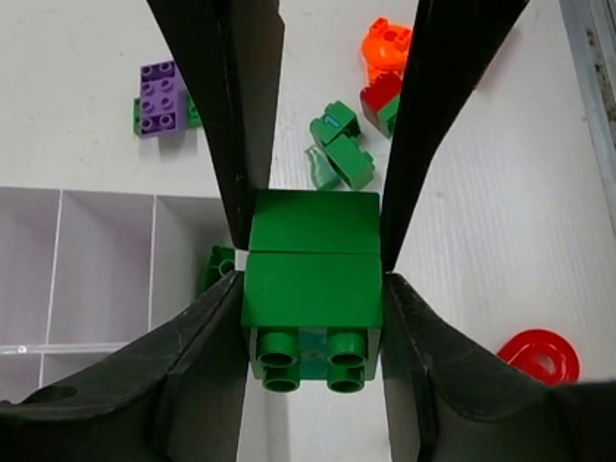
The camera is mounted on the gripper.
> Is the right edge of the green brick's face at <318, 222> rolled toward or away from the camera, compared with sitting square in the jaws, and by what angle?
Away by 2 degrees
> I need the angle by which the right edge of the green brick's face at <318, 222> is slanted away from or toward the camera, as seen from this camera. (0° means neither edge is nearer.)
0 degrees
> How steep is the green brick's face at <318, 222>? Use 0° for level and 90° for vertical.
23 degrees
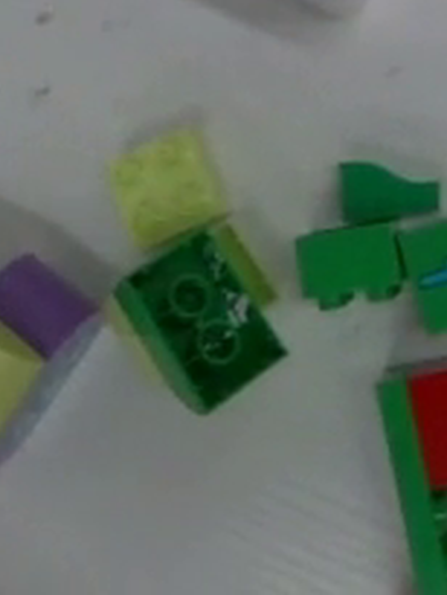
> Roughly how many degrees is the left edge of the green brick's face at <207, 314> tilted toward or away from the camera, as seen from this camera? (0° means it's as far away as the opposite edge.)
Away by 1 degree
